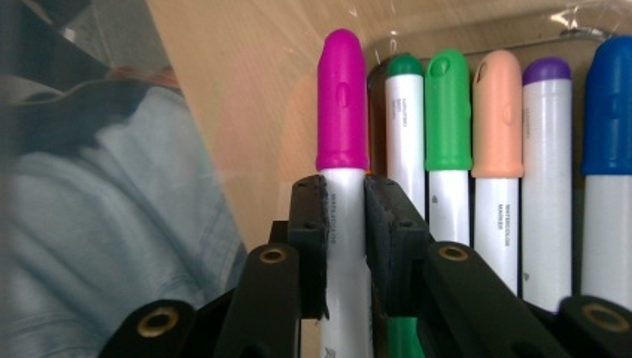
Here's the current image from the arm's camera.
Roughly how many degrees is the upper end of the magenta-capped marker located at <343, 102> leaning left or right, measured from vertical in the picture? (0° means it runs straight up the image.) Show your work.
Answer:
Ends: upper <346, 29>; lower <340, 169>
Result: 2 degrees right
